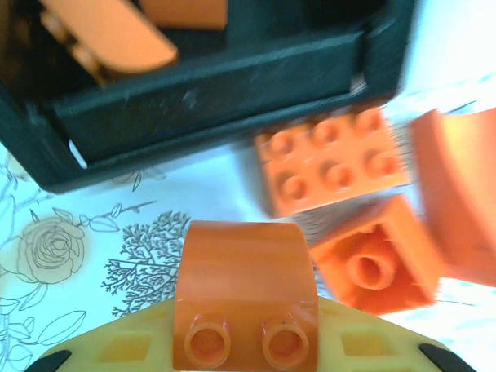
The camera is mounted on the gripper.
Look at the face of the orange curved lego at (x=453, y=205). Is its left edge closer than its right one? no
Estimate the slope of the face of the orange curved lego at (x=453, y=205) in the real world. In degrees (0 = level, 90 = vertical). 87°
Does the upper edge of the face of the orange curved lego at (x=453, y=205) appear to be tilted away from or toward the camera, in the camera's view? toward
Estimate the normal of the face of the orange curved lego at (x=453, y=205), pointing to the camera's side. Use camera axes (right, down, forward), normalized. x=-0.99, y=0.09, z=-0.11
